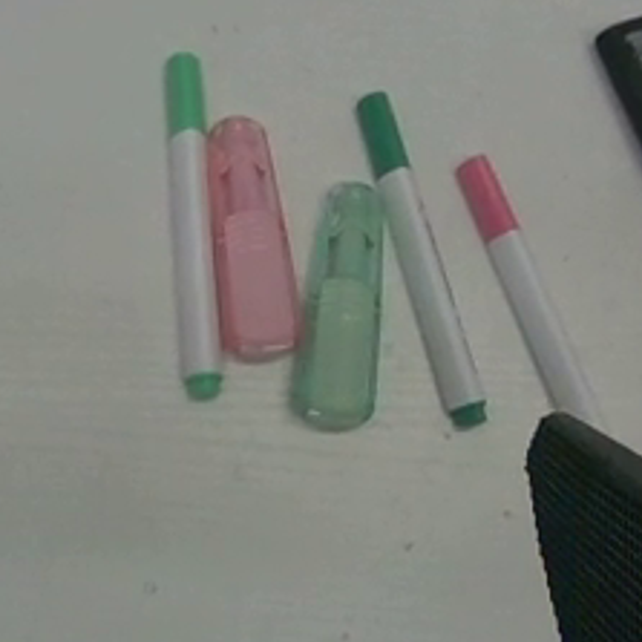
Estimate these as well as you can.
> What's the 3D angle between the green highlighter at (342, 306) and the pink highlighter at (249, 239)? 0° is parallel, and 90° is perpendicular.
13°.
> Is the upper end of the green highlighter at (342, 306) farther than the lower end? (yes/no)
Yes.
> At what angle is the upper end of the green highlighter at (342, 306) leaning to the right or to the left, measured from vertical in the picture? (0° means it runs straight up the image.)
6° right.
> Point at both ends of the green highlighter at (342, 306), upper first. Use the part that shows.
(354, 181) and (330, 431)
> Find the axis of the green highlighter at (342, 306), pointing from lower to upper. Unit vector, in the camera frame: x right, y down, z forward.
x=0.10, y=-0.94, z=0.32
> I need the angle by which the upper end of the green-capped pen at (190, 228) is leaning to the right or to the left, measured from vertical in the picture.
3° left.
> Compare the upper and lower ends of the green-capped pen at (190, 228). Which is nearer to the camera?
Lower.
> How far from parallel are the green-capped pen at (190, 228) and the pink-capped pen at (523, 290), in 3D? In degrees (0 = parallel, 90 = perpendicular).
16°.
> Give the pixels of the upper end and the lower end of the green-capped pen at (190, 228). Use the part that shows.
(180, 53) and (199, 399)
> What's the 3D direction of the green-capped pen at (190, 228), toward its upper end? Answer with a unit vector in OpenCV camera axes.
x=-0.08, y=-0.97, z=0.22
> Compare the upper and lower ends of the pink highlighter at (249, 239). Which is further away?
Upper.
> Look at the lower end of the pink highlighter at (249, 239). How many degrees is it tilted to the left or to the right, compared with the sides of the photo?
7° right.
